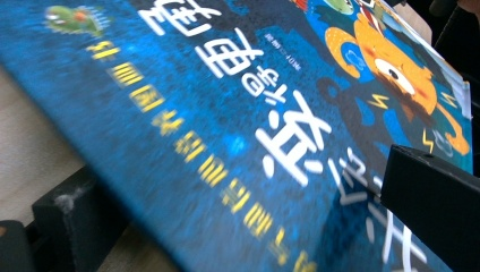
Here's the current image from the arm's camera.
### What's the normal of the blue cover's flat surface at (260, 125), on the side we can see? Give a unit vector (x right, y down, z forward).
[0.40, -0.47, -0.79]

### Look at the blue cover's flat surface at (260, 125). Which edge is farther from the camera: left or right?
right

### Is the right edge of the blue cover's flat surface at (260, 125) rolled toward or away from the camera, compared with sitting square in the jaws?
away

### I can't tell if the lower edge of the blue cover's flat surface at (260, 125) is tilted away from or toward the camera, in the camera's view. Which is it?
toward

